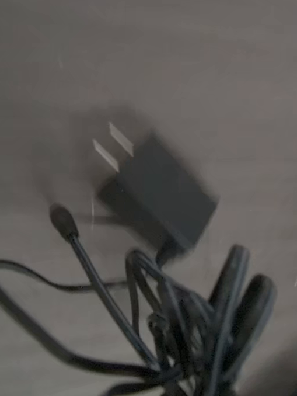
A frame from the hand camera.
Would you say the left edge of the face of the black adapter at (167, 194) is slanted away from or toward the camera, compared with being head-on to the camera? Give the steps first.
Normal (right, down, forward): [0.32, -0.18, -0.93]
Result: toward the camera

